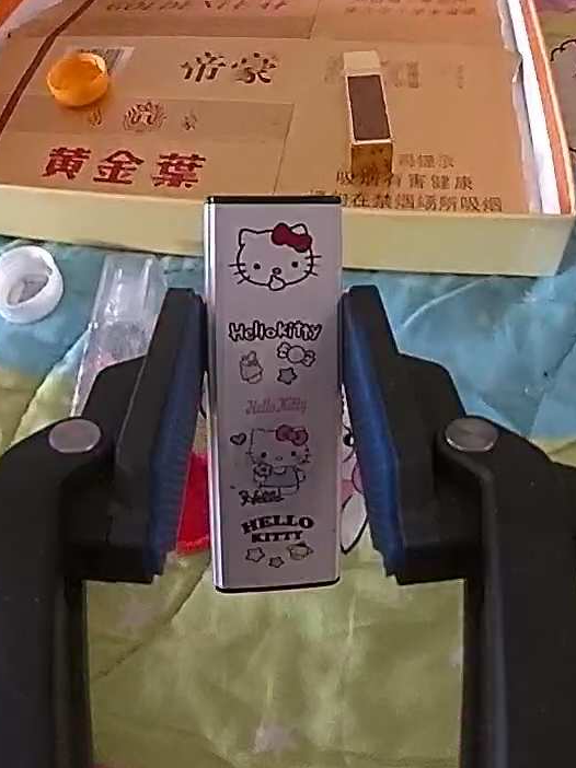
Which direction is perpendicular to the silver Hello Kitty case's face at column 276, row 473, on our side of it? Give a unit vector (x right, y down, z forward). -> [0.19, 0.25, -0.95]
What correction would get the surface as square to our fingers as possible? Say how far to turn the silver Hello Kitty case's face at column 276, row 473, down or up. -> turn it 22° down
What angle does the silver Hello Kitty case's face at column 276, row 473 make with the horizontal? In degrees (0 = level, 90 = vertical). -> 45°
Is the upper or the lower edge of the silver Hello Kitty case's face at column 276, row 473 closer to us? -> upper
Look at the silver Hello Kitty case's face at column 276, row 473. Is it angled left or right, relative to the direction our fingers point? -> right
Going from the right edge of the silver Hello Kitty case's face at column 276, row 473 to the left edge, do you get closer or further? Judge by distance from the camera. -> closer
